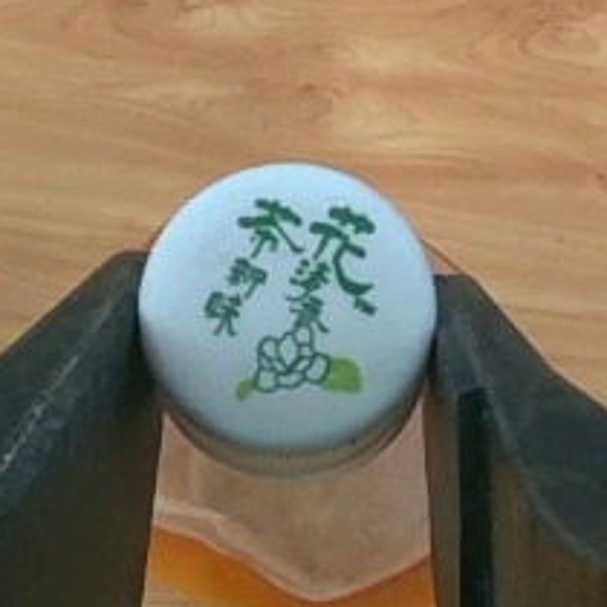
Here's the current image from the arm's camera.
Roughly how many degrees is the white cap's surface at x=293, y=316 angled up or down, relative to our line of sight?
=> up by 14 deg
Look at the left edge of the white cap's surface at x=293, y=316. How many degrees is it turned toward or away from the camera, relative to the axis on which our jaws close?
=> toward by 1 deg
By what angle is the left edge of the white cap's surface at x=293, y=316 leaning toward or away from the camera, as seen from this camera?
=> away by 2 deg
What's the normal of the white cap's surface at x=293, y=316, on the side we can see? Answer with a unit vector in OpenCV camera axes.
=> (-0.03, -0.25, -0.97)
